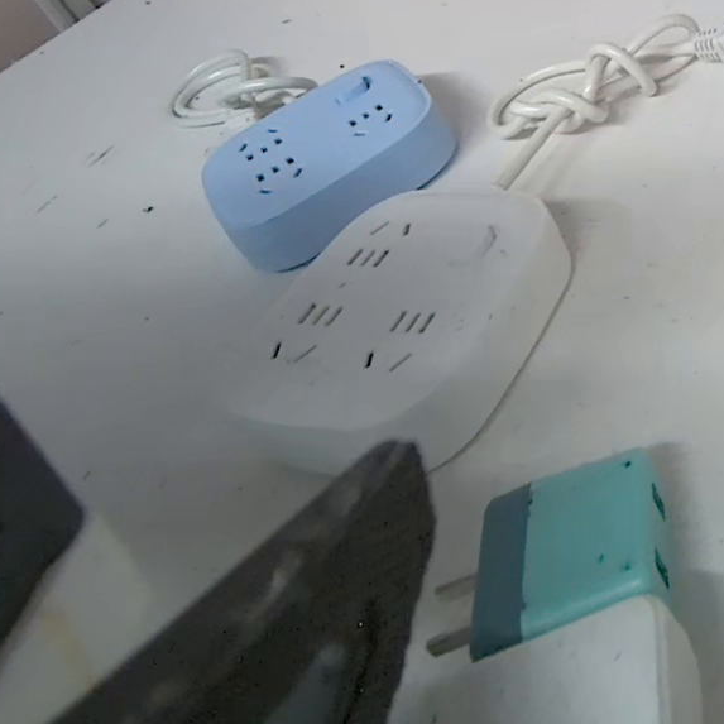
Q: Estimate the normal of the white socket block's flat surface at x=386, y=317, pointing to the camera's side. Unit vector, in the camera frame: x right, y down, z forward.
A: [-0.50, -0.64, -0.59]
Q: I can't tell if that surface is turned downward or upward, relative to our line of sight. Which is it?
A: Up.
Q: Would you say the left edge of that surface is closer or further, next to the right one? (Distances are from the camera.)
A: Further.
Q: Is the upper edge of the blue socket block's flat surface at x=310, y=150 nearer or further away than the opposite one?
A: Further away.
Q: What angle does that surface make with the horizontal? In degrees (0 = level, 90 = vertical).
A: 1°.
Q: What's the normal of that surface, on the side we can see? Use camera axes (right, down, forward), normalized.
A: [-0.50, -0.63, -0.60]
